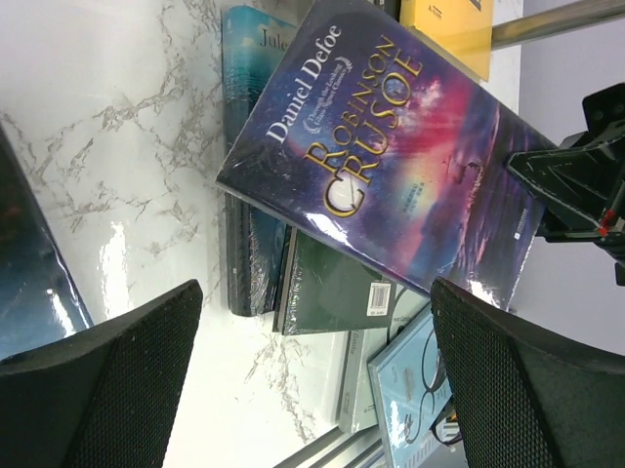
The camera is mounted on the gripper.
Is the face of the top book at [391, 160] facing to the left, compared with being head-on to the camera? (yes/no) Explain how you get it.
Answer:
Normal (right, down, forward): [0.32, -0.05, -0.95]
Result: No
